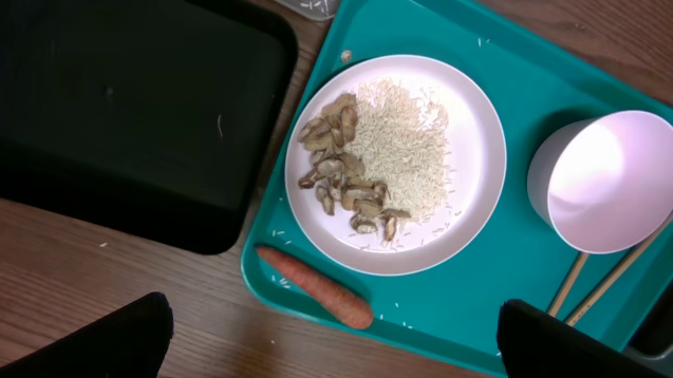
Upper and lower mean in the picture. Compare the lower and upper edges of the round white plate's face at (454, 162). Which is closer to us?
Upper.
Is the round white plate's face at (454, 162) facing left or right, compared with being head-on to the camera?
Right.
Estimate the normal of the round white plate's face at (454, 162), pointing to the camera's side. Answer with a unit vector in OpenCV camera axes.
(0.10, 0.26, -0.96)
